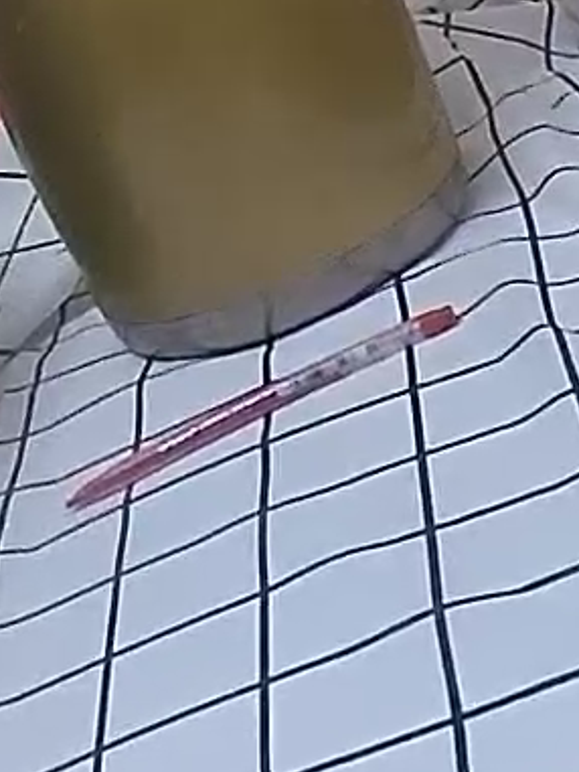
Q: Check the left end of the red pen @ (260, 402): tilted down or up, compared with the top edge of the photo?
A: Down.
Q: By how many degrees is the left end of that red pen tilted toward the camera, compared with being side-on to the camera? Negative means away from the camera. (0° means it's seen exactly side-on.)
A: -5
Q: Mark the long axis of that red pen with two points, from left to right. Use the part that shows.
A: (66, 505) and (460, 313)
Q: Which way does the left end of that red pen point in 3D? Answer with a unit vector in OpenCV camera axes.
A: [-0.90, 0.42, 0.07]
